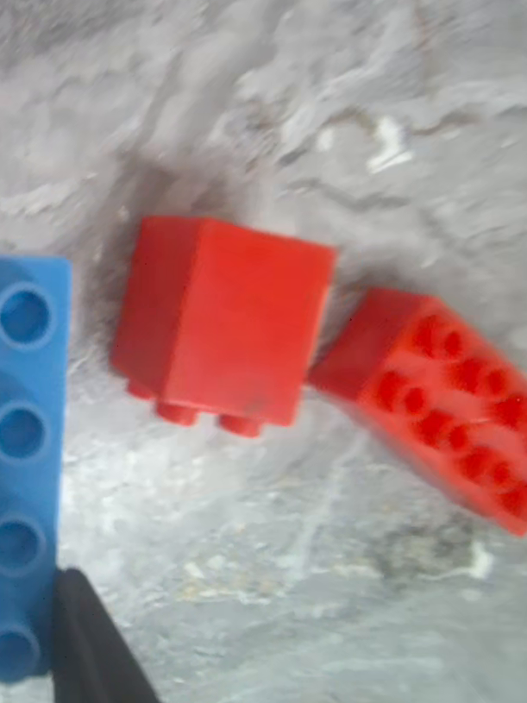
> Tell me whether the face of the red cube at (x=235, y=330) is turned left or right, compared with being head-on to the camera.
right
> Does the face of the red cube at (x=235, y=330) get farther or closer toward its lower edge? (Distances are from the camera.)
farther
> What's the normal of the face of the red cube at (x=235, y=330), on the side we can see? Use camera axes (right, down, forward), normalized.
[0.54, 0.22, -0.82]
